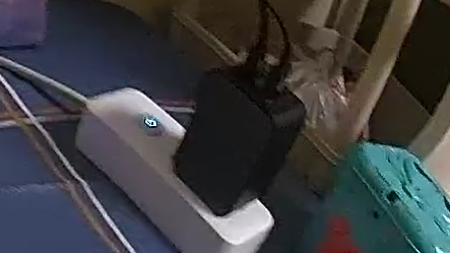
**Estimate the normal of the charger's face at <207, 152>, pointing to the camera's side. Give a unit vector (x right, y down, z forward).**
(-0.51, 0.25, -0.83)

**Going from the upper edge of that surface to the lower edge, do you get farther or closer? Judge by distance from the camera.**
farther

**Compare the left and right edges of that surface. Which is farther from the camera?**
left

